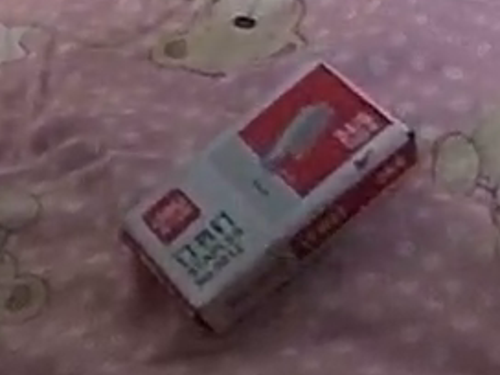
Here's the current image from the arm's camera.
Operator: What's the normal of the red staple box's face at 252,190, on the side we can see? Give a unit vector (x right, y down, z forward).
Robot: x=-0.35, y=-0.52, z=-0.78
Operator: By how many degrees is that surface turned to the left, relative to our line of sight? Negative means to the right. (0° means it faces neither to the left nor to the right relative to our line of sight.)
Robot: 24
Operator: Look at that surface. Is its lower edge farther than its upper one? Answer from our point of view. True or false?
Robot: False.
